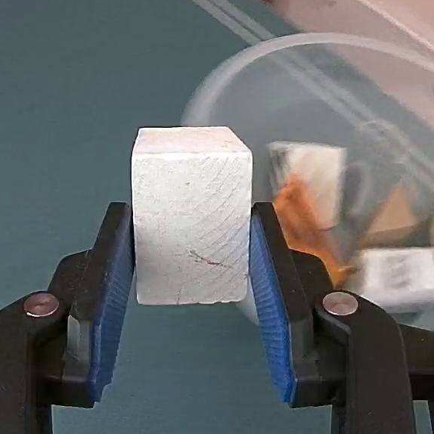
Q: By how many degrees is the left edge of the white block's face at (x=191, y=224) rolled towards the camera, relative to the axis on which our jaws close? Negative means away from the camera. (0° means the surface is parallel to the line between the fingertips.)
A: 3
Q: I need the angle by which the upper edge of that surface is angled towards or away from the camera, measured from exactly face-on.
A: 22° towards the camera
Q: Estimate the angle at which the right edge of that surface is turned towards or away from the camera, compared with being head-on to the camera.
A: 4° away from the camera
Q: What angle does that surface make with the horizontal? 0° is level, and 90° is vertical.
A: 53°
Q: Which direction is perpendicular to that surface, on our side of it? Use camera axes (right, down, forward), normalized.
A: [0.11, 0.37, -0.92]
